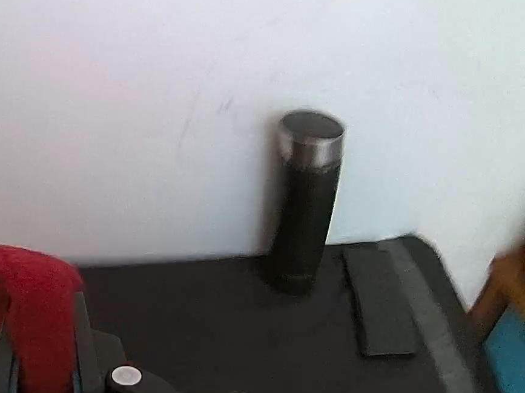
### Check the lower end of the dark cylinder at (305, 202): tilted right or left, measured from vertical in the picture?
left

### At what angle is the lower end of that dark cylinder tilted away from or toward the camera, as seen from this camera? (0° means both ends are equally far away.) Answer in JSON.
{"direction": "away", "degrees": 31}

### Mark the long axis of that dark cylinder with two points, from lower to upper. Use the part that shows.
(287, 293) and (313, 110)

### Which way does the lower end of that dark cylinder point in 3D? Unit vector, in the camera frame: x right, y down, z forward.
[-0.07, 0.87, 0.49]

